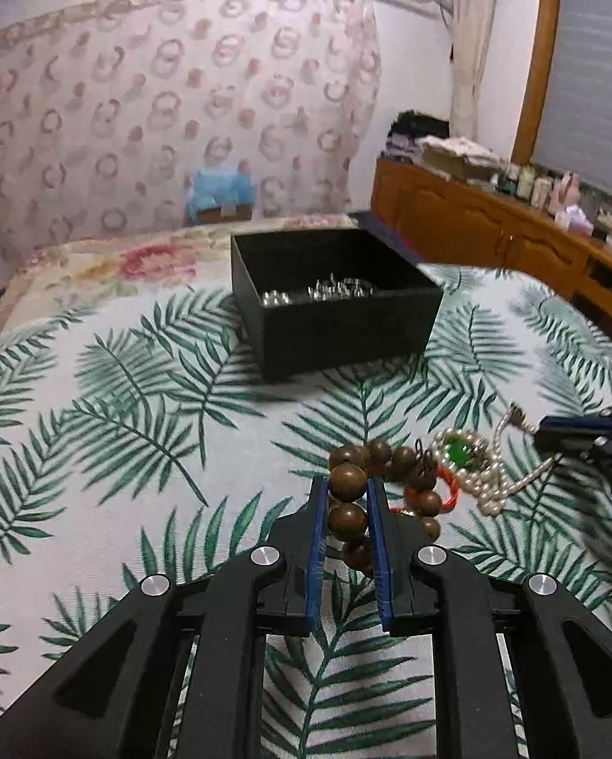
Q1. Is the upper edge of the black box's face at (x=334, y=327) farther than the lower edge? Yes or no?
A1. no

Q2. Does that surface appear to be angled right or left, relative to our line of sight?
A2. right

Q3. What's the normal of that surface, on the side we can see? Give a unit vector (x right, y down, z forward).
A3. [0.32, 0.66, -0.68]

